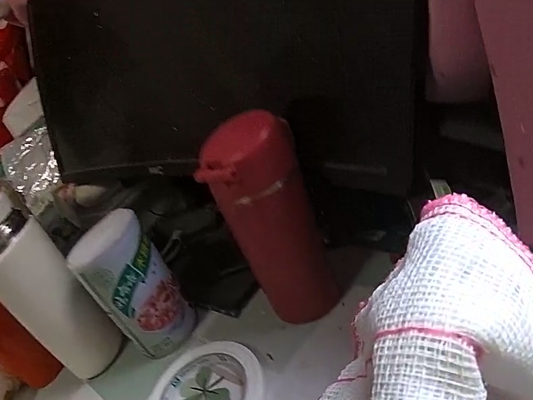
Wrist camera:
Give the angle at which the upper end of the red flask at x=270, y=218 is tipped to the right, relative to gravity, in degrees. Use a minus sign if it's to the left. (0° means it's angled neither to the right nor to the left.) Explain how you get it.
Ends: upper x=231, y=117; lower x=313, y=320
Axis, lower to upper (right, down, forward): x=-0.34, y=-0.83, z=-0.45
Up: x=-0.34, y=-0.83, z=-0.45
Result: 0
